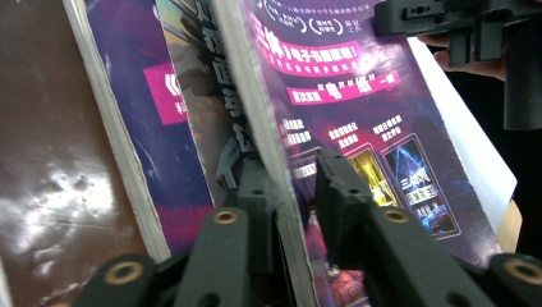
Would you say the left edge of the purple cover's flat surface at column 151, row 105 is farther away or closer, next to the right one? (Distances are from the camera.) closer
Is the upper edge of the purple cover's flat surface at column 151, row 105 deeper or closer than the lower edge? deeper
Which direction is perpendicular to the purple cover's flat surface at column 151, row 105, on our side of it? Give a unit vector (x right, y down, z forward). (0.66, -0.42, -0.62)
